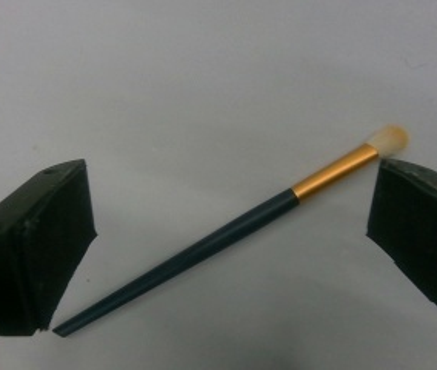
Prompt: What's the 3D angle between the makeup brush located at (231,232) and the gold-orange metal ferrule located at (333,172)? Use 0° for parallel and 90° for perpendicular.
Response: 1 deg

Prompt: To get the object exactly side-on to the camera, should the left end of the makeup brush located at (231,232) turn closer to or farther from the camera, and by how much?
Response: turn it closer to the camera by 4 deg

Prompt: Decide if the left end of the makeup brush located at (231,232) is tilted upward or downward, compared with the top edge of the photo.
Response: downward

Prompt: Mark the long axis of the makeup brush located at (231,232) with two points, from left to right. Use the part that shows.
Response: (55,334) and (405,130)

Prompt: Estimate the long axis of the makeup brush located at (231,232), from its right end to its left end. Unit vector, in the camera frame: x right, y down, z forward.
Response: x=-0.86, y=0.51, z=0.01

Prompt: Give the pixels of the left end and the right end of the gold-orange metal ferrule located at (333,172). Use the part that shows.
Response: (295,194) and (375,148)

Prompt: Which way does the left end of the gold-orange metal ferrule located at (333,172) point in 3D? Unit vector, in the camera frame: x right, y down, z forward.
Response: x=-0.86, y=0.50, z=0.00

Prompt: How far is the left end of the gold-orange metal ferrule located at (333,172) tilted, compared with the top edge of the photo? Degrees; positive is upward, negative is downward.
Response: -30

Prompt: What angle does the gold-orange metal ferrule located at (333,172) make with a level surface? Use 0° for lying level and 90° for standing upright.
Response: 1 deg

